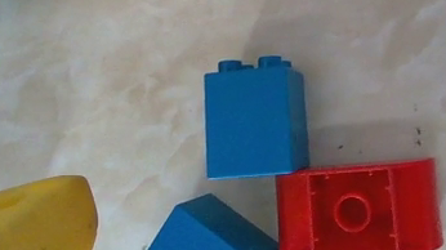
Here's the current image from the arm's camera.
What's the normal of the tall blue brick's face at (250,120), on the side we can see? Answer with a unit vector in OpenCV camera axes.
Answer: x=-0.35, y=-0.01, z=-0.94
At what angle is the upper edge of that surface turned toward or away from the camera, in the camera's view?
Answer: 1 degree away
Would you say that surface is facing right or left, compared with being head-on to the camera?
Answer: Left
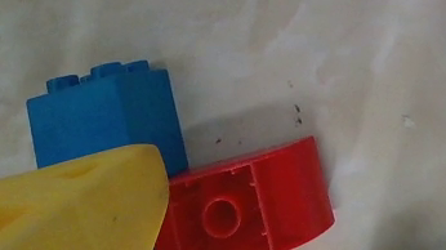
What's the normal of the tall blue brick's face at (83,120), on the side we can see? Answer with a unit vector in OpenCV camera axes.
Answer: x=-0.40, y=0.13, z=-0.91
